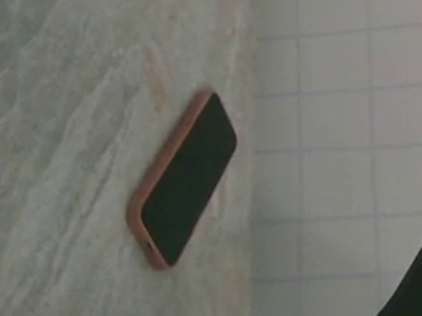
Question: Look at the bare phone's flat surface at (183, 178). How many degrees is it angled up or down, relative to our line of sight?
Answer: up by 1°

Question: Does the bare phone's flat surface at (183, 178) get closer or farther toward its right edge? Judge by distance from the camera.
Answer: farther

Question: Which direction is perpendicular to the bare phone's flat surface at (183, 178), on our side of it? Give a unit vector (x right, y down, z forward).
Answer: x=0.87, y=-0.02, z=-0.49

